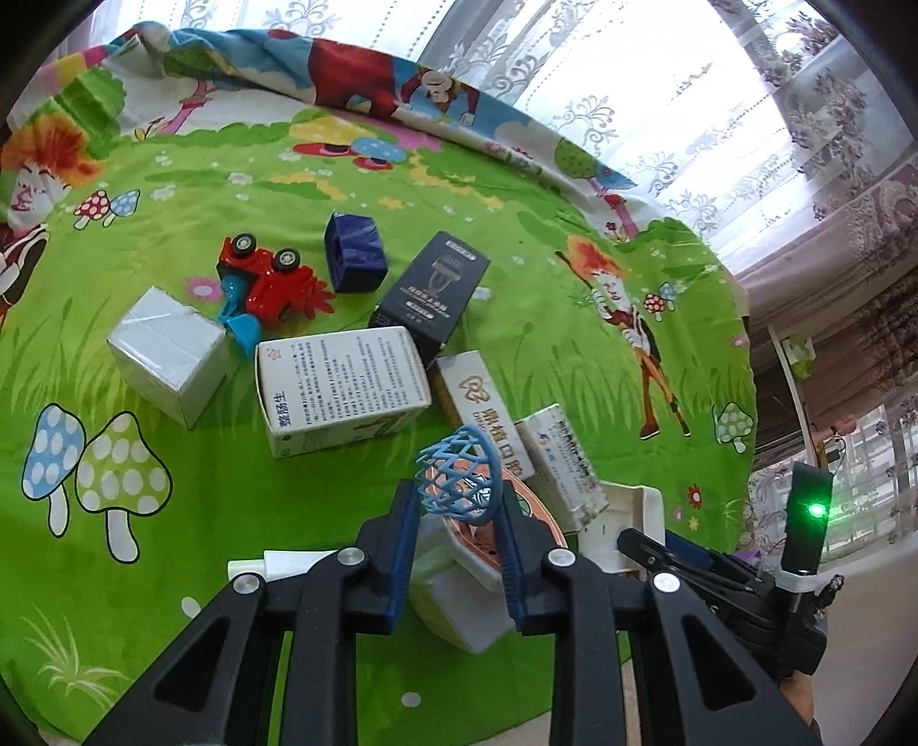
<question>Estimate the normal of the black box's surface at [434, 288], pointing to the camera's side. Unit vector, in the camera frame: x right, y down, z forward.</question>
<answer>x=0.44, y=-0.45, z=-0.78</answer>
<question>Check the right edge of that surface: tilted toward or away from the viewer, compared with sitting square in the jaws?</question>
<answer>away</answer>
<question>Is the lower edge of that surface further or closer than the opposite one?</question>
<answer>closer</answer>
